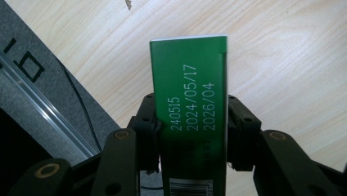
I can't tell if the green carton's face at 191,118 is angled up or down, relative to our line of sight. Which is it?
down
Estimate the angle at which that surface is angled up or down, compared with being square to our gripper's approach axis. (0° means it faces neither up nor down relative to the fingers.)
3° up
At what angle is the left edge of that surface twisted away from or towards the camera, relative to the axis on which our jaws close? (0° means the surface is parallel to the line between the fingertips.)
7° away from the camera
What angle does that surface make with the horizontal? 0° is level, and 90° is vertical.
1°
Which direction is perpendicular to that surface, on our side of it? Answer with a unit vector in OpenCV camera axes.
(-0.13, 0.25, -0.96)
